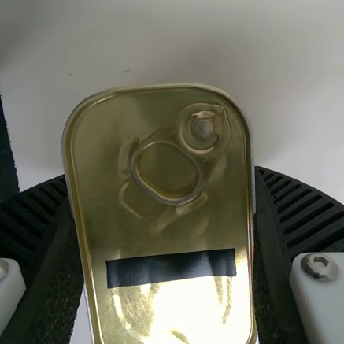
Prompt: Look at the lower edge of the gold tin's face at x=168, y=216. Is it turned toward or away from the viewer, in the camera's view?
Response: Away

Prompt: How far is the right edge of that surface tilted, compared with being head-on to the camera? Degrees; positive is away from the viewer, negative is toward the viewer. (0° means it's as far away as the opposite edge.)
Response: -1

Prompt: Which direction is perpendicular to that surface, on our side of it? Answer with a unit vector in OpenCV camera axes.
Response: [0.00, 0.18, -0.98]

